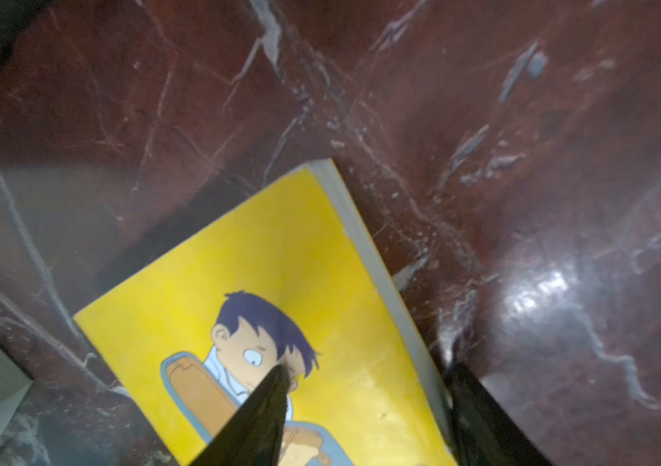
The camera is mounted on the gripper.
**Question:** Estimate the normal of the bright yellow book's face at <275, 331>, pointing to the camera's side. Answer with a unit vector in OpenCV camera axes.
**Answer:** [-0.34, 0.29, -0.90]

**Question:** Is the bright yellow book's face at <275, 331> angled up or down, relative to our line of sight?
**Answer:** Down.

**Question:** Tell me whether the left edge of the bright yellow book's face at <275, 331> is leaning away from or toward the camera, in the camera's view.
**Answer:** Away.

